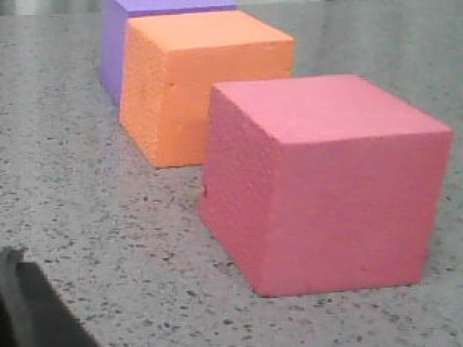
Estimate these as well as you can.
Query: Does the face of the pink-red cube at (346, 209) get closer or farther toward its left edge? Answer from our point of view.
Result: Closer
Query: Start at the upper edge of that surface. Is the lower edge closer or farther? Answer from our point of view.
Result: Farther
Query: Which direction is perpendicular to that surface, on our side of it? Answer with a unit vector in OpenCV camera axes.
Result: [0.38, 0.43, -0.82]
